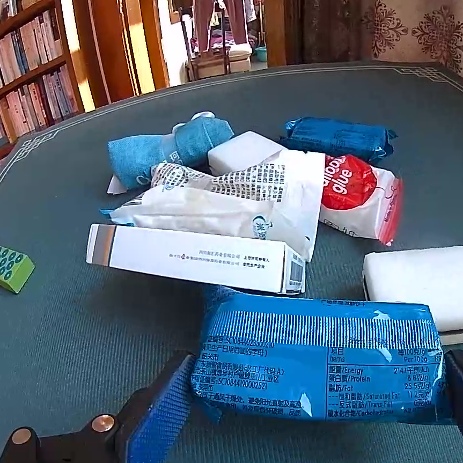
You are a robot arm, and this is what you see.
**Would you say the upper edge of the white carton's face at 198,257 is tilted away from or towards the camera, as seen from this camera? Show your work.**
Normal (right, down, forward): [-0.29, -0.34, -0.90]
Result: away

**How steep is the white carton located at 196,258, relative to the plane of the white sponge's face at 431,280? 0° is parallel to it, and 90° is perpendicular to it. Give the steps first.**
Ends: left 86,244; right 306,272
Axis, right to left (right, down, forward): [-0.94, -0.10, 0.34]
Other normal: [-0.20, -0.69, -0.70]
Result: 1 deg

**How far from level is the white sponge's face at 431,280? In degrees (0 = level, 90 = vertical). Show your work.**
Normal (right, down, forward): [-0.20, -0.69, -0.70]
Up: [-0.19, -0.72, -0.67]
Result: 2 deg

